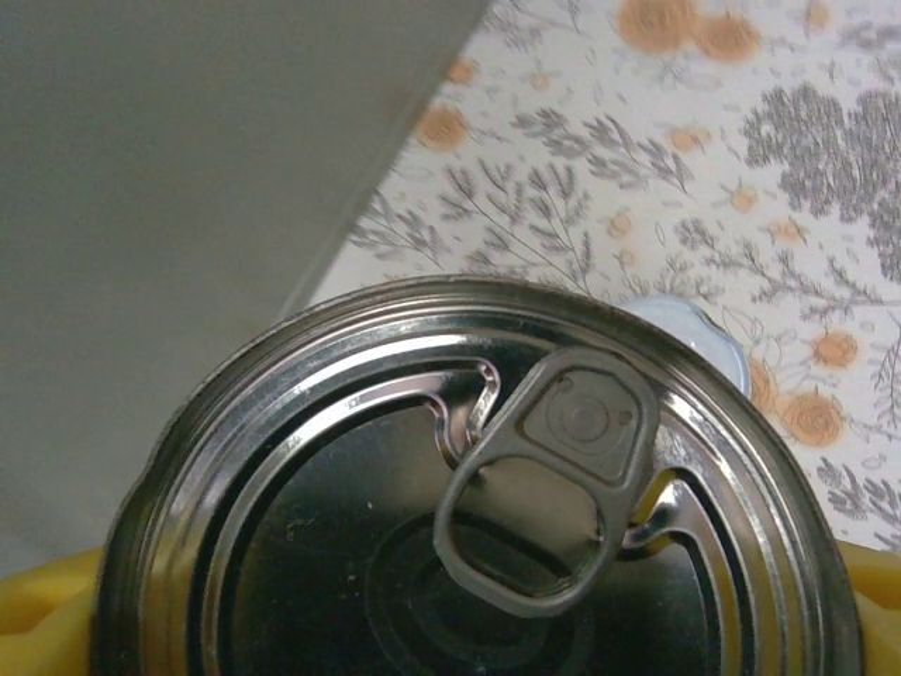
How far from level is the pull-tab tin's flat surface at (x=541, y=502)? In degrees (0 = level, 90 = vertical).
6 deg
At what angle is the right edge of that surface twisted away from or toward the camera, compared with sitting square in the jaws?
8 deg toward the camera
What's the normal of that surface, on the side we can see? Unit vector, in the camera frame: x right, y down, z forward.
[-0.14, -0.03, -0.99]
